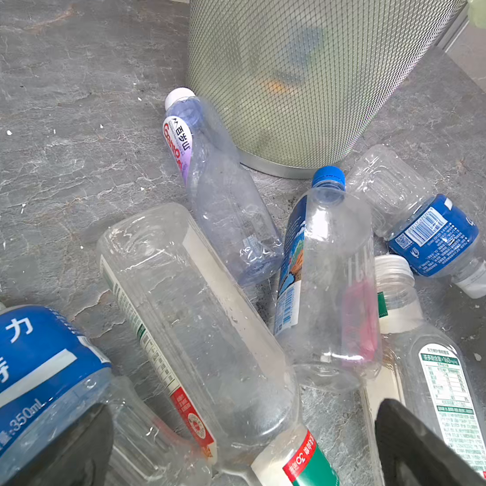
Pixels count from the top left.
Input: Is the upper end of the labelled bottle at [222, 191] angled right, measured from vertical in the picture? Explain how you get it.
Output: Ends: upper [172, 90]; lower [266, 279]
Result: No
